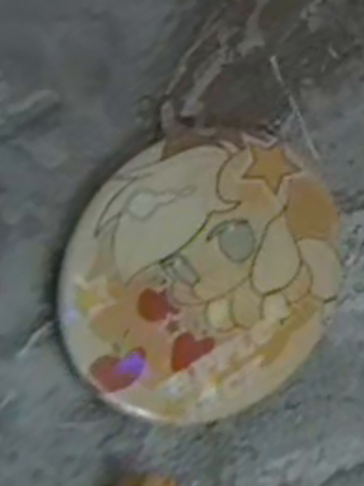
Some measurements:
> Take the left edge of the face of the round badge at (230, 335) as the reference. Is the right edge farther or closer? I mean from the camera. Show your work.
Normal (right, down, forward): [0.60, -0.13, -0.79]
Result: Farther.
